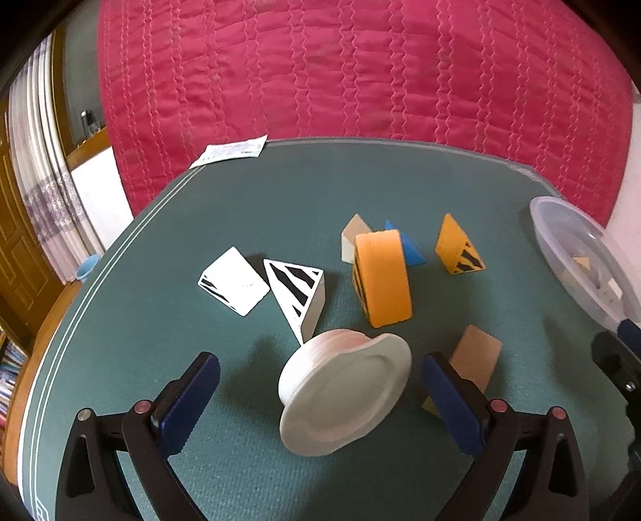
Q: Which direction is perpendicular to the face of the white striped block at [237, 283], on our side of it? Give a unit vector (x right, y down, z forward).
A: x=0.53, y=-0.19, z=-0.83
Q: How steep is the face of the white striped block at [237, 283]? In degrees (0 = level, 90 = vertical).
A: 48 degrees.
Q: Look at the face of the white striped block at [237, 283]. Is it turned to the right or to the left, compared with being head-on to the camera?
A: Right.
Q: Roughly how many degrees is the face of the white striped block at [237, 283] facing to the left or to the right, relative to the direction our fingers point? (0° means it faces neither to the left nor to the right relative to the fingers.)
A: Right by 33 degrees.
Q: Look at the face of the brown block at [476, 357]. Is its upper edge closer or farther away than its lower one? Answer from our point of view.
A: Farther away.
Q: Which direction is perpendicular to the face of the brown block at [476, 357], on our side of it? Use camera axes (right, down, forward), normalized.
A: x=-0.07, y=-0.74, z=-0.67
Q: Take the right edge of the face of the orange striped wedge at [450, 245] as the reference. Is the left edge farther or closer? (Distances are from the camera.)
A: Farther.
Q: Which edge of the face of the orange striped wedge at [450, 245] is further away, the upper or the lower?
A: Lower.
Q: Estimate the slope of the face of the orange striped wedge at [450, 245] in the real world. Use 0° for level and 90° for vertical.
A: 90 degrees.
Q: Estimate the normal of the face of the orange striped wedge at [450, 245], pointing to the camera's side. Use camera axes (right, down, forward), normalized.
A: x=-0.98, y=0.17, z=-0.11
